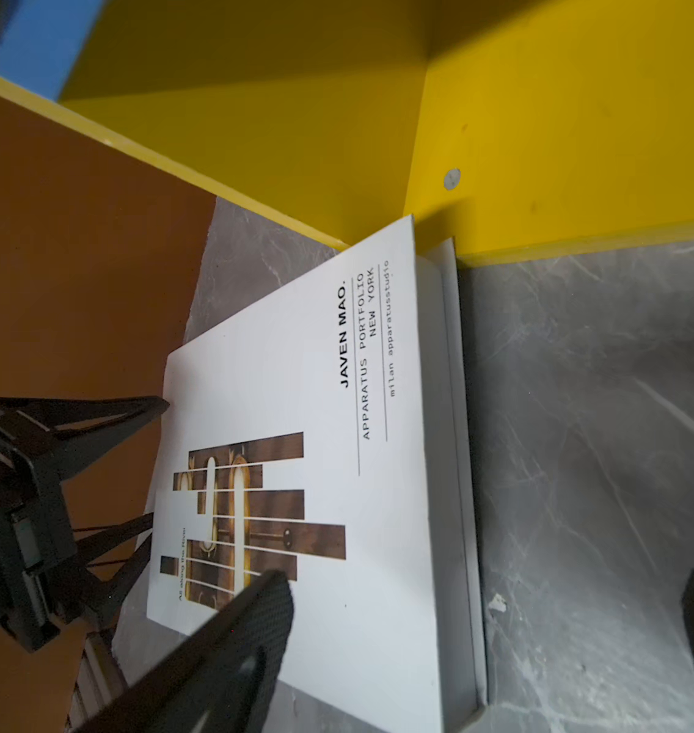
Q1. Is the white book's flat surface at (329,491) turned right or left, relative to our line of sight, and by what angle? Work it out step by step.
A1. Normal (right, down, forward): x=-0.82, y=-0.08, z=-0.57
Result: Left by 57 degrees.

